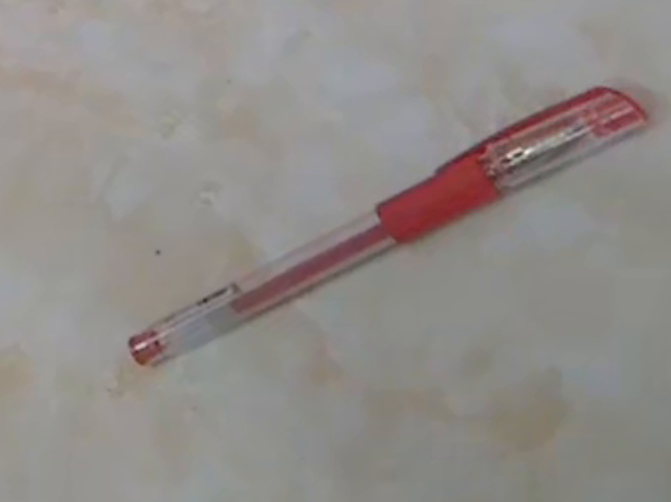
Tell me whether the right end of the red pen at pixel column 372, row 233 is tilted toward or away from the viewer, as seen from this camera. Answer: toward
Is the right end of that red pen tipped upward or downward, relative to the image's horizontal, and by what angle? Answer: up by 28°
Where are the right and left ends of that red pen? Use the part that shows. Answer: column 635, row 96 and column 132, row 358
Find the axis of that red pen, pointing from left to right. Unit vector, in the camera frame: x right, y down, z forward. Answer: x=0.83, y=-0.47, z=-0.31
